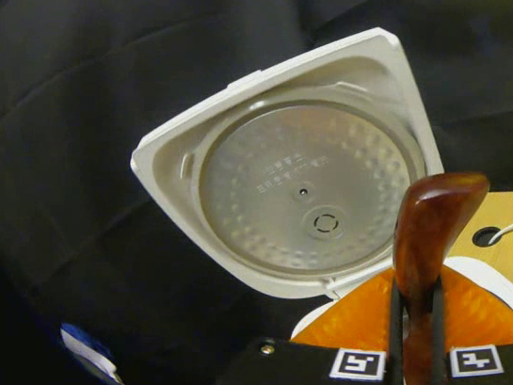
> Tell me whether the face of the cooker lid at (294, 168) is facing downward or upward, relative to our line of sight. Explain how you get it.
Normal (right, down, forward): x=-0.07, y=0.52, z=-0.85
Result: Down
